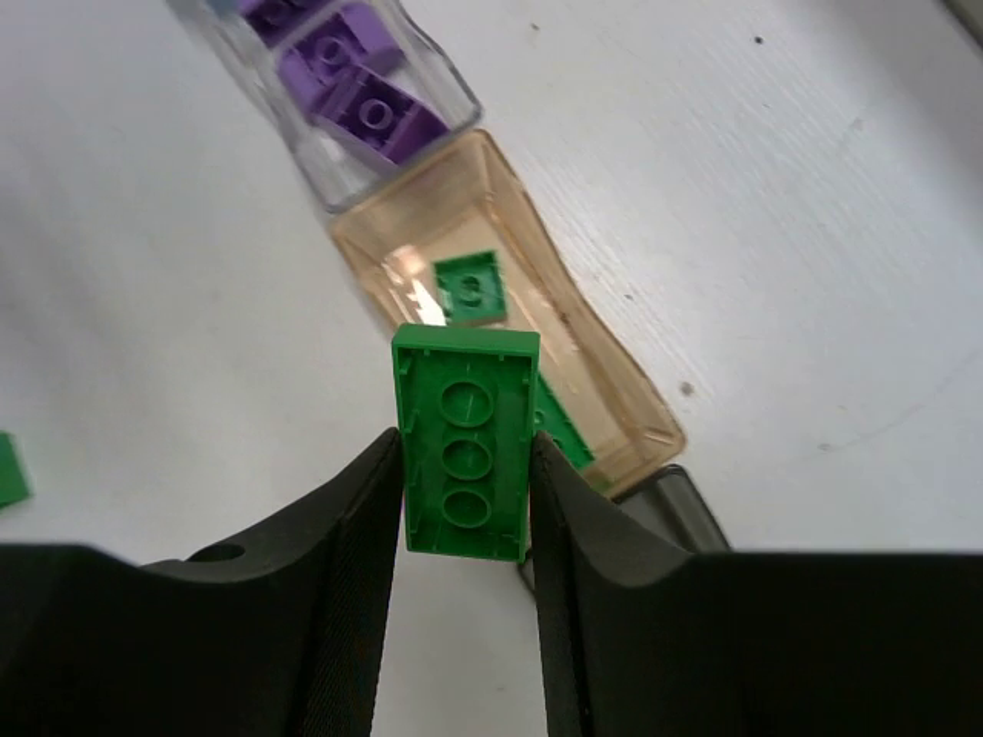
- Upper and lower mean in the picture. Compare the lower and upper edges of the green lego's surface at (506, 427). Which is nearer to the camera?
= Upper
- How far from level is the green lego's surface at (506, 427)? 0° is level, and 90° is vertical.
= 31 degrees
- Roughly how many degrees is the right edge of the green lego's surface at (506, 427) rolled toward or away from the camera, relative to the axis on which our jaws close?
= Toward by 4 degrees
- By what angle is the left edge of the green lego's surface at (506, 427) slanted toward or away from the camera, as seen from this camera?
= Away by 4 degrees
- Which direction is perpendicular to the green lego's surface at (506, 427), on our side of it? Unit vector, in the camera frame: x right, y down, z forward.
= x=-0.08, y=0.48, z=-0.88
